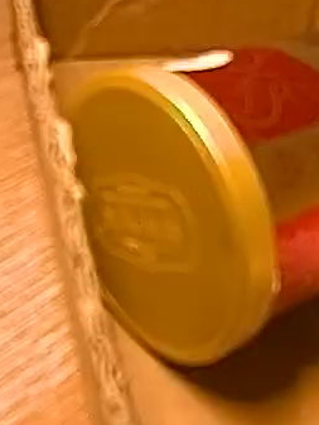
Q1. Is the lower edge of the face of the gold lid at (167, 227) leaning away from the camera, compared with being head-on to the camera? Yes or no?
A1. yes

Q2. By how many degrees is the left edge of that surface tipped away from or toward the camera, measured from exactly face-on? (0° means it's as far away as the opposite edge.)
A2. 43 degrees away

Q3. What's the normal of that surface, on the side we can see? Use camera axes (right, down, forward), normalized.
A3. (-0.65, 0.32, -0.68)

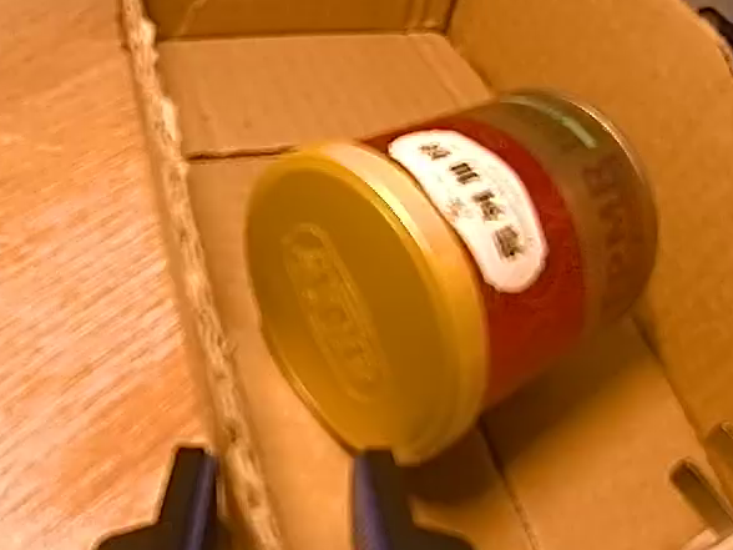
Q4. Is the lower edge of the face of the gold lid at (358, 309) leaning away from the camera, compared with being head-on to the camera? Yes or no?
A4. yes

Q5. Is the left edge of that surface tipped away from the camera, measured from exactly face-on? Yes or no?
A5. yes

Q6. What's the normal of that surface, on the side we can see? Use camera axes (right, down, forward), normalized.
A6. (-0.72, 0.33, -0.61)

